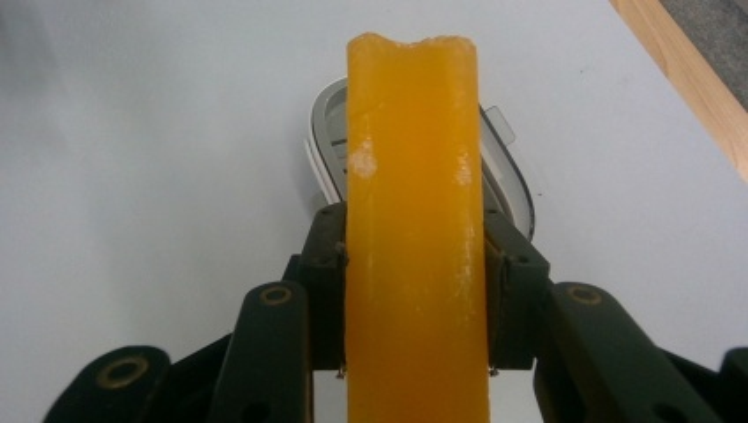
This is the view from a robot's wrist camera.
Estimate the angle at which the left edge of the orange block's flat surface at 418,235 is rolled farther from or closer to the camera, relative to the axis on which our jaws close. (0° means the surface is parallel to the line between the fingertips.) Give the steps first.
Normal (right, down, forward): (-0.04, -0.10, -0.99)
Line between the fingertips: (1.00, 0.01, 0.01)
Result: 3 degrees farther from the camera.
